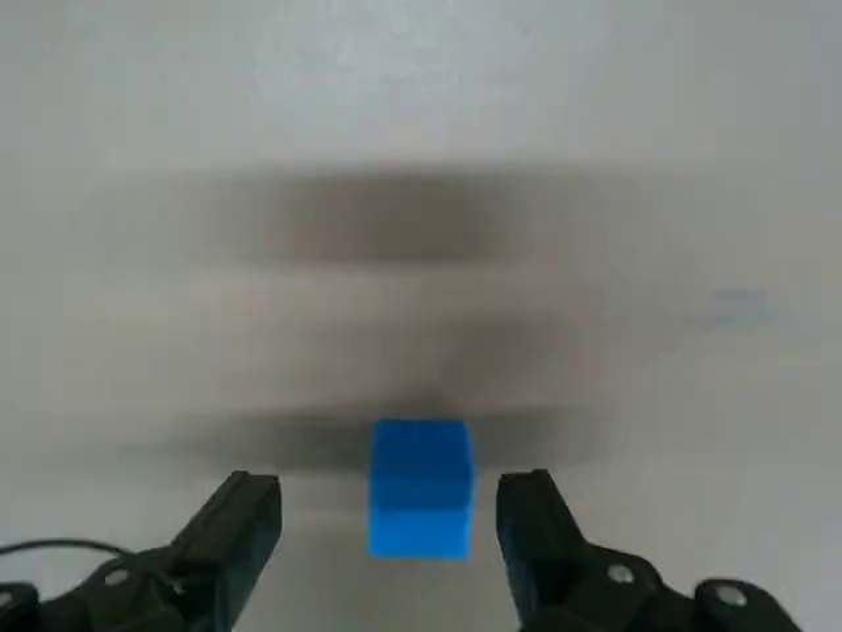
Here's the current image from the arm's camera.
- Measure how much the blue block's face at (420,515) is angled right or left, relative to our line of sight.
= 2 degrees left
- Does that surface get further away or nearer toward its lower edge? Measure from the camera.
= further away
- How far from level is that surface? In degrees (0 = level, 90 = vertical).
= 3 degrees
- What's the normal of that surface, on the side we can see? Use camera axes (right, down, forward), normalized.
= [-0.03, 0.32, -0.95]
